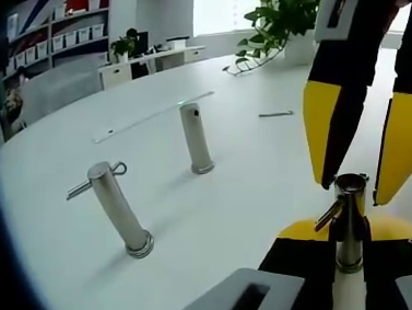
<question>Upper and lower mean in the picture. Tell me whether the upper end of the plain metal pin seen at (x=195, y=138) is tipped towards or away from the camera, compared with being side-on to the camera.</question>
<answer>towards the camera</answer>
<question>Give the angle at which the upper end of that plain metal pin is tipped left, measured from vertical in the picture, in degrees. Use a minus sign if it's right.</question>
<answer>14</answer>
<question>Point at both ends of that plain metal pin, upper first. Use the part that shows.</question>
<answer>(x=187, y=102) and (x=204, y=173)</answer>
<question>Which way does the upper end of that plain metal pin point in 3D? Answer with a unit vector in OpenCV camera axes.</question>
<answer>(-0.23, -0.86, -0.46)</answer>
